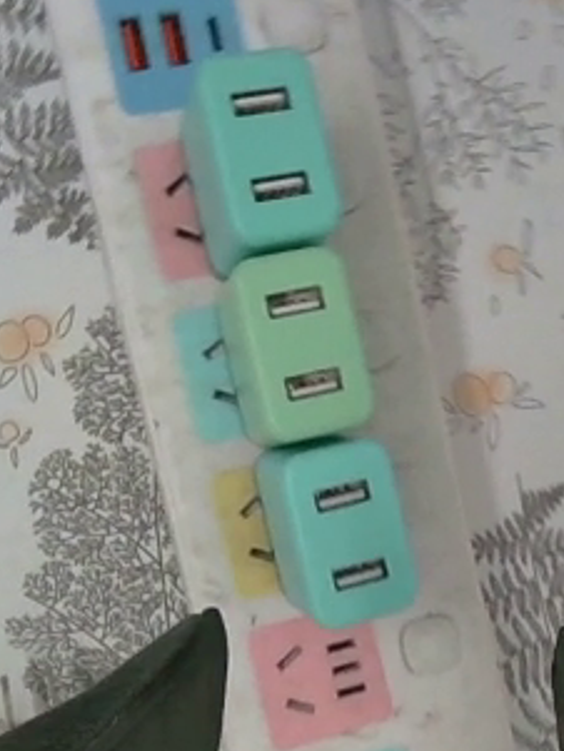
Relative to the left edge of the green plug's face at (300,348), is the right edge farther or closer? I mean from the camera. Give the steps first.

Normal (right, down, forward): (0.14, -0.07, -0.99)
Result: farther

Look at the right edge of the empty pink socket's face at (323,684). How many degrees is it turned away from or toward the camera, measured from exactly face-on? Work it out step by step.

Normal (right, down, forward): (0.13, -0.08, -0.99)
Result: 10 degrees away from the camera

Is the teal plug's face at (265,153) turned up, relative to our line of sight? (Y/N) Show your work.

Normal (right, down, forward): (0.17, -0.11, -0.98)
Result: Y

